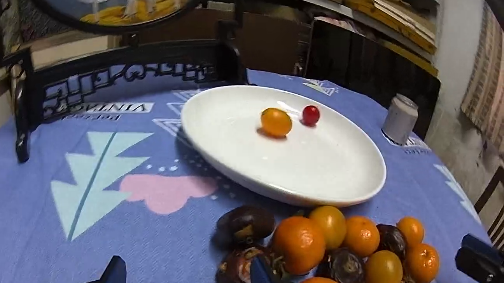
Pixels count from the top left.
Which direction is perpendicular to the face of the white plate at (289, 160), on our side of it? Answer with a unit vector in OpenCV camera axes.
[0.20, -0.83, -0.52]
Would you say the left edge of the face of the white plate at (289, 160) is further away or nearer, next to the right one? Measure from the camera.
Nearer
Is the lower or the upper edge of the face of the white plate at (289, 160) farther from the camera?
Upper
